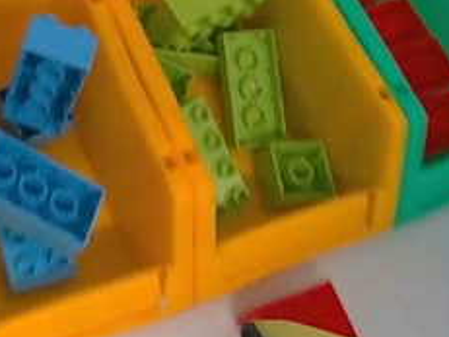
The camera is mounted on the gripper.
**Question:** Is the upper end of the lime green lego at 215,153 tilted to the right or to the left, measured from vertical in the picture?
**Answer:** to the left

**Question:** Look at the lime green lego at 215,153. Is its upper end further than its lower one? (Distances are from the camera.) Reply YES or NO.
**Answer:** NO

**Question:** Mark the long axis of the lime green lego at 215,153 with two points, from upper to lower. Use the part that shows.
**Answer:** 191,100 and 240,209

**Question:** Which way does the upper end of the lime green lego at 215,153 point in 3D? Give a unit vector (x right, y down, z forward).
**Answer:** [-0.39, -0.88, -0.26]

